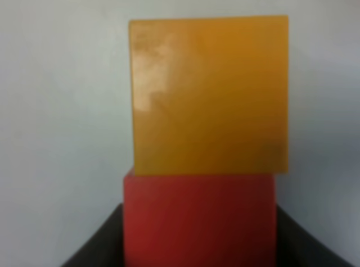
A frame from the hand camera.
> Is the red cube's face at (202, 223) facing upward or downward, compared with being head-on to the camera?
Downward
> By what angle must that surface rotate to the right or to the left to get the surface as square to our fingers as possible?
Turn it 1 degree to the right
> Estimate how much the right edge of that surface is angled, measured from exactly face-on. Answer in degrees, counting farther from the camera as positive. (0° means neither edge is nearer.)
5
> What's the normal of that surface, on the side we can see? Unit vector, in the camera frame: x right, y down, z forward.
[0.02, 0.13, -0.99]
